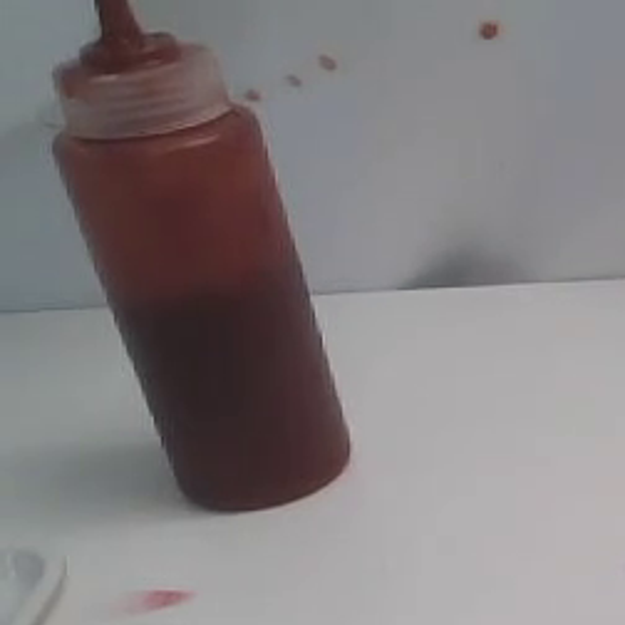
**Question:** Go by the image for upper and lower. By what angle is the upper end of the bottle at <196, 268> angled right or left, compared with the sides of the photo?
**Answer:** Left by 19°

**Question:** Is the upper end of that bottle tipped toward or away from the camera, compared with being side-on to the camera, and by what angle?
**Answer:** Toward the camera by 18°

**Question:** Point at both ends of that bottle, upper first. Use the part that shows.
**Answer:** <106, 0> and <277, 505>

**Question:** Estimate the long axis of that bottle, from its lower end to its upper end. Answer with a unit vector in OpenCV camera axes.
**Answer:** x=-0.22, y=-0.91, z=-0.35

